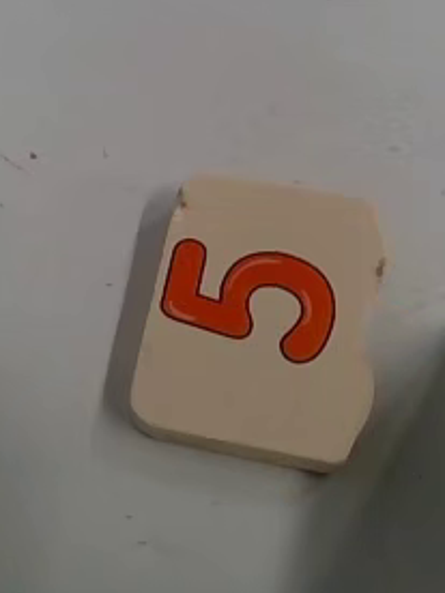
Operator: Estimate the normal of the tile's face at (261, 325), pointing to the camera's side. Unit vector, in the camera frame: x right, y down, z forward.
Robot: (0.10, -0.44, -0.89)
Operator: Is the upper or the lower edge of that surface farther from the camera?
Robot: upper
